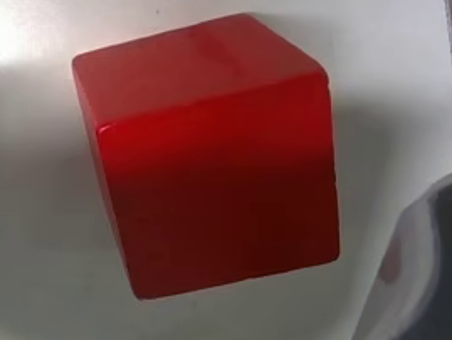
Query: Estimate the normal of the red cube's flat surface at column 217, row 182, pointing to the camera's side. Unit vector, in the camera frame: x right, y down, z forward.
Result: (0.30, 0.42, -0.86)
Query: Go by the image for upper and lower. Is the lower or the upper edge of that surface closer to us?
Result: upper
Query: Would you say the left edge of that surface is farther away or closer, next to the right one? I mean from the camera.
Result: closer
